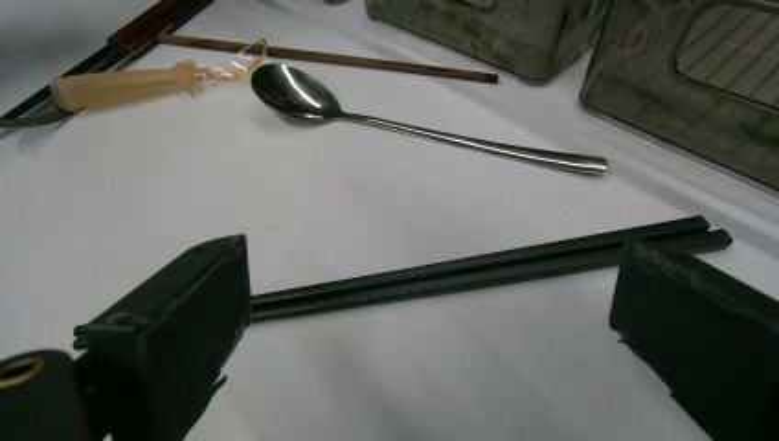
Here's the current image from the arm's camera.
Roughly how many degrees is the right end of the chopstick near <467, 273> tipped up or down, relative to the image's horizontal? 10° up.
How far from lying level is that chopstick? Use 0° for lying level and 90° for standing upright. 1°.
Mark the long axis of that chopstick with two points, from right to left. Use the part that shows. <728, 226> and <251, 311>
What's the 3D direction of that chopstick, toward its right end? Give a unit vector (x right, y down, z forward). x=0.98, y=-0.17, z=0.00
